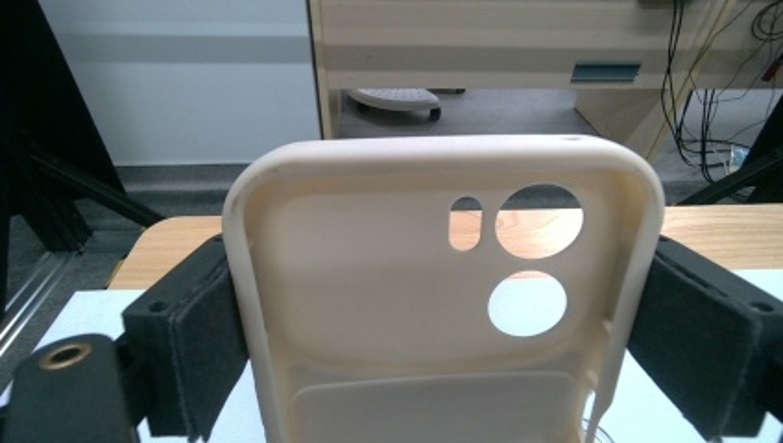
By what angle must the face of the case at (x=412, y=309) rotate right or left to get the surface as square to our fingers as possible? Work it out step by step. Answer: Normal (right, down, forward): x=0.06, y=0.40, z=-0.91
Fingers: x=0.00, y=-0.30, z=0.95
Result: Turn it 4° left.
